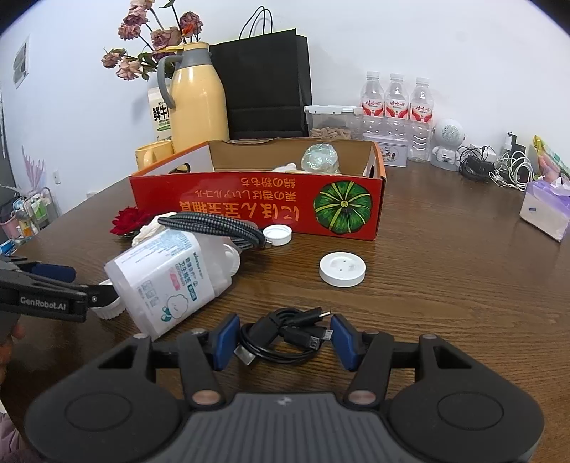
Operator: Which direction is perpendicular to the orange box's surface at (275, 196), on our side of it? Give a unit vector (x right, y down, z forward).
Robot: x=-0.26, y=0.52, z=-0.81
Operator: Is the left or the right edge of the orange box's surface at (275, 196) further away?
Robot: left
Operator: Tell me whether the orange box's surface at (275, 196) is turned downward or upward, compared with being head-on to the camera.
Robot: down
